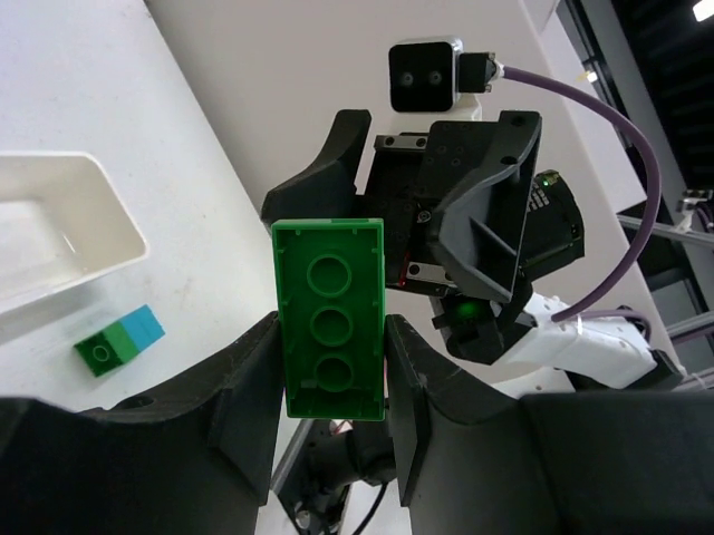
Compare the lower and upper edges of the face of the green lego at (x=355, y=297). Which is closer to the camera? upper
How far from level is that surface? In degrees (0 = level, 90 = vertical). 84 deg
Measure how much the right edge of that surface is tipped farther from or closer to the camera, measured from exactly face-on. 4 deg closer
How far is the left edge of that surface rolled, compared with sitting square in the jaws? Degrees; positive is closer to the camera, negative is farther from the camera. -3
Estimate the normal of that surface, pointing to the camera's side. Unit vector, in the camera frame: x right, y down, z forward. [-0.06, 0.18, -0.98]
